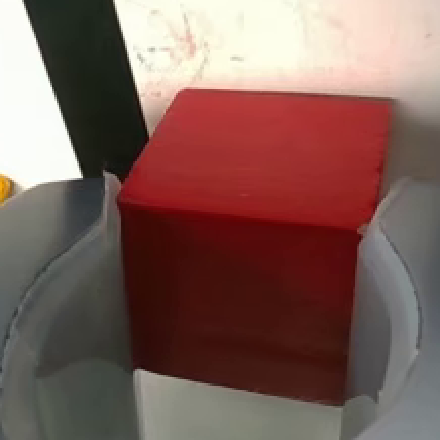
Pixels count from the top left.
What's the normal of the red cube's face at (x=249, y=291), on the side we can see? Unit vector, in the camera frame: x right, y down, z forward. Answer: [-0.26, 0.46, -0.85]
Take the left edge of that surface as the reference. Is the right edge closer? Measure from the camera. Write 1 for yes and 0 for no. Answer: 1
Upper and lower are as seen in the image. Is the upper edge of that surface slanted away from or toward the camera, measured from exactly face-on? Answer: Toward the camera
